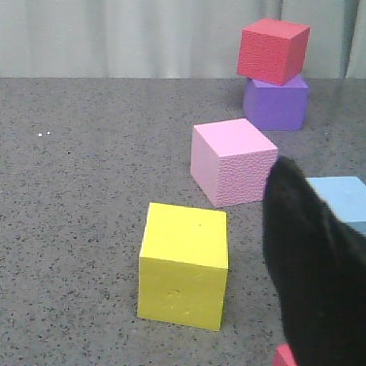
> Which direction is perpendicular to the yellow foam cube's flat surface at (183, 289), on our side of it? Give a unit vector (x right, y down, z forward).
(-0.08, 0.58, -0.81)
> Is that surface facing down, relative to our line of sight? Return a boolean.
true
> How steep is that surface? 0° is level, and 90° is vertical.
90°
